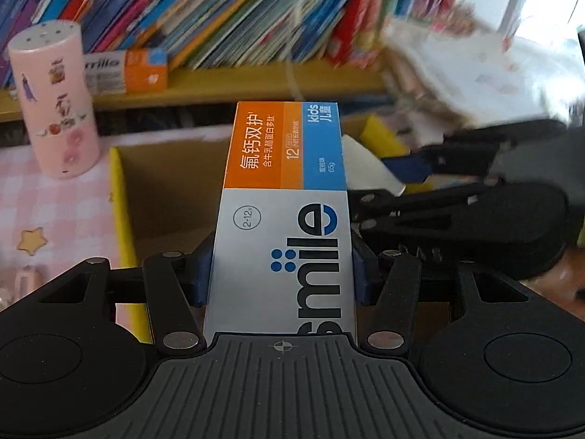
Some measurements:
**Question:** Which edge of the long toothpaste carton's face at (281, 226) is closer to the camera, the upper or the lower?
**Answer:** Lower.

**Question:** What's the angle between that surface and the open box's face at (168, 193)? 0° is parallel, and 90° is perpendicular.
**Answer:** 83 degrees.

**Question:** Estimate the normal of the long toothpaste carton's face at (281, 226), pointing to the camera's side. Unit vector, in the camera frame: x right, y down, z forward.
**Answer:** [0.02, -0.46, -0.89]

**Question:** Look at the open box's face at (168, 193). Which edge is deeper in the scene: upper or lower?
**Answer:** Lower.

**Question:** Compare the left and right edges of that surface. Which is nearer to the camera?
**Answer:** Left.

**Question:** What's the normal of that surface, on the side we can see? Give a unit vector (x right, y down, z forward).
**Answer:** [0.41, 0.75, -0.52]

